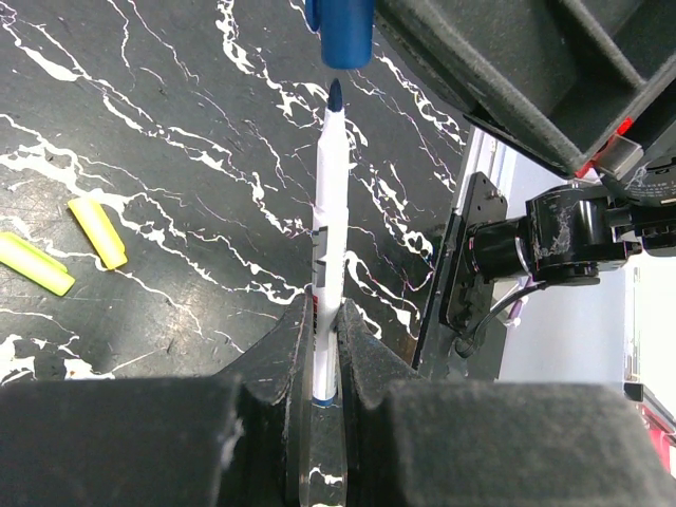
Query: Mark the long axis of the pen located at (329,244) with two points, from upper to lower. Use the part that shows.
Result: (337,79) and (322,405)
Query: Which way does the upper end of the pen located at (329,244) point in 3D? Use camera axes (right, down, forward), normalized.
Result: x=0.05, y=-0.85, z=-0.52
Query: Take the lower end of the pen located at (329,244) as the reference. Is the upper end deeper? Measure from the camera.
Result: No.
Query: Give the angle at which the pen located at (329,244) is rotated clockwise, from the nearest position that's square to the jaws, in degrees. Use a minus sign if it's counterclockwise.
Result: 2
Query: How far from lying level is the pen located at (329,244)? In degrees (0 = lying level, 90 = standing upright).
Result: 34 degrees.
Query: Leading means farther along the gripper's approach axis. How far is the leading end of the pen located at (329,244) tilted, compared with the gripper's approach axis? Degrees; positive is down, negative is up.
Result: -72
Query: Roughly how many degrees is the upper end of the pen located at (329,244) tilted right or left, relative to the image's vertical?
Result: 3 degrees right.
